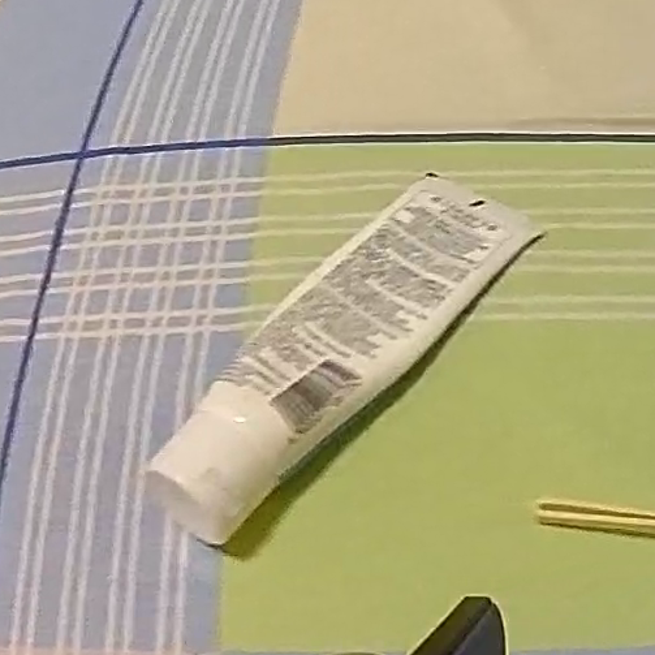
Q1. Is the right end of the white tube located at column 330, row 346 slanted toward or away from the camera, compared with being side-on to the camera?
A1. Away

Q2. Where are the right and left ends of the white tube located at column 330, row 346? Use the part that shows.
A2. column 502, row 189 and column 166, row 510

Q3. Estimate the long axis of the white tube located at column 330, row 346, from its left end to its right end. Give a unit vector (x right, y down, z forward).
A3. (0.62, -0.56, 0.55)

